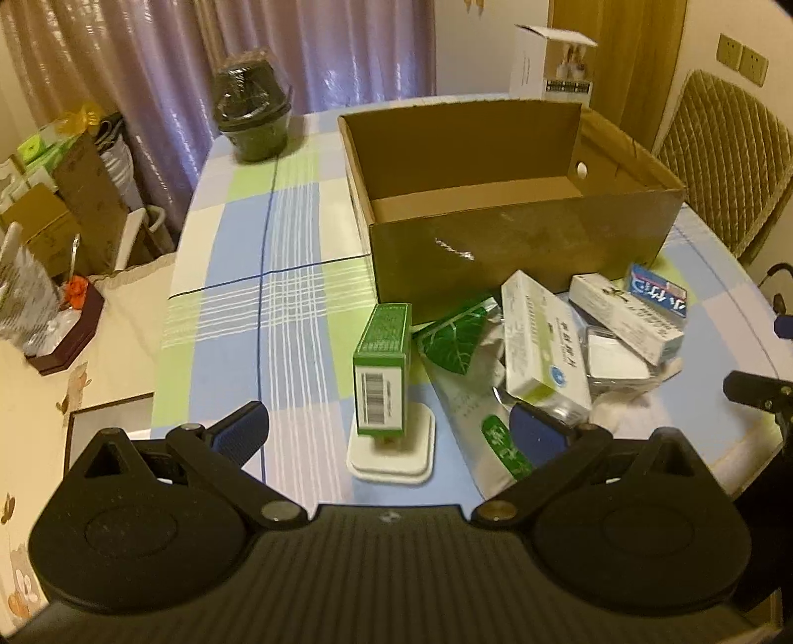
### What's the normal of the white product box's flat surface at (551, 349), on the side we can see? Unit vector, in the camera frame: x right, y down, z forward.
[0.48, -0.55, -0.69]

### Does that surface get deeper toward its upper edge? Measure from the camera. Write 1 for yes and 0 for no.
1

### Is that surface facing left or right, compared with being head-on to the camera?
right

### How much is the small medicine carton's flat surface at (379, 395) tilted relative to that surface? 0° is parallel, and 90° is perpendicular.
61°

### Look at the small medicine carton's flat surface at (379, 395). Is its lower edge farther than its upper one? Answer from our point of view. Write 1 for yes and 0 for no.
1

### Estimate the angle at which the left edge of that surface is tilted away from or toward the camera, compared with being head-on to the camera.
3° away

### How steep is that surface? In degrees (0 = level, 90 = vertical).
53°

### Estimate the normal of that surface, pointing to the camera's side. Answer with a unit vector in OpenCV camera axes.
[-0.01, 0.30, -0.95]

